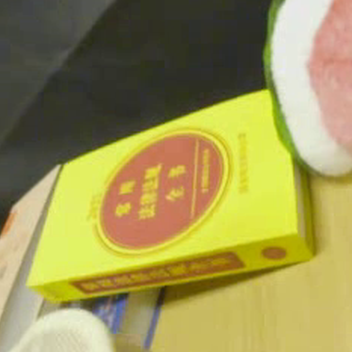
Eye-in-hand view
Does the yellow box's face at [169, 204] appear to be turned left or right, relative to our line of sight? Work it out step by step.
Normal (right, down, forward): [-0.54, -0.57, -0.62]
Result: Left
